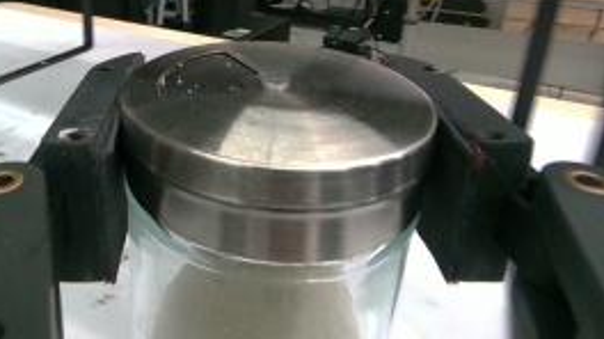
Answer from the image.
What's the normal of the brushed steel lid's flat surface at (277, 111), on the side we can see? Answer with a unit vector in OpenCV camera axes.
(0.11, -0.83, -0.55)
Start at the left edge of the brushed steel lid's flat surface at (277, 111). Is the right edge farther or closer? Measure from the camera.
farther
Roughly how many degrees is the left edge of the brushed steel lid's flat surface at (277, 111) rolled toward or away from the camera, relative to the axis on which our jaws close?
toward by 1 degree
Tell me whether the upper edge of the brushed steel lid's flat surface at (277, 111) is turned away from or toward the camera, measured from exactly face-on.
away
